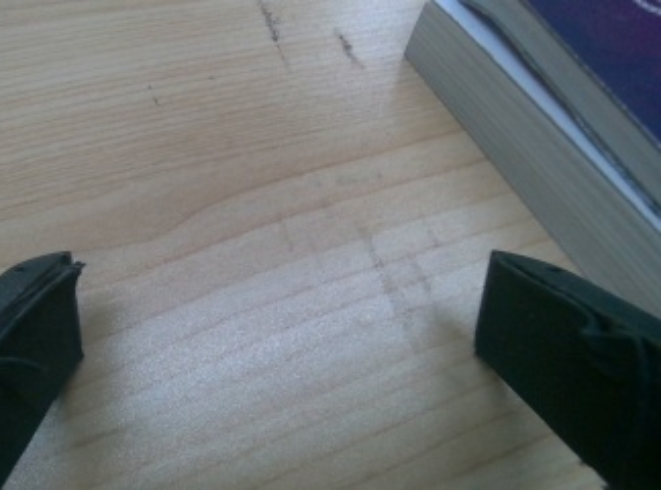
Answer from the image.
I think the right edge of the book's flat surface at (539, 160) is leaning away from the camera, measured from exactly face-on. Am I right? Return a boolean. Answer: false
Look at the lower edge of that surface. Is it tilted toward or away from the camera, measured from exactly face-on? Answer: away from the camera
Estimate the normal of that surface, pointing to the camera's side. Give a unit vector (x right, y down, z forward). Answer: x=-0.86, y=0.31, z=-0.40
